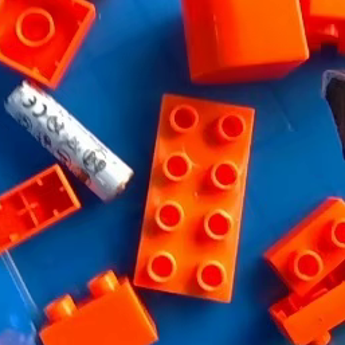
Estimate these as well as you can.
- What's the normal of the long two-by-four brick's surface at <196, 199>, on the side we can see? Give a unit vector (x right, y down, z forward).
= x=0.03, y=-0.02, z=-1.00
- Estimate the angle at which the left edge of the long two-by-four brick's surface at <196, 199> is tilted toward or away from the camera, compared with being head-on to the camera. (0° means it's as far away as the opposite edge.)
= Toward the camera by 4 deg
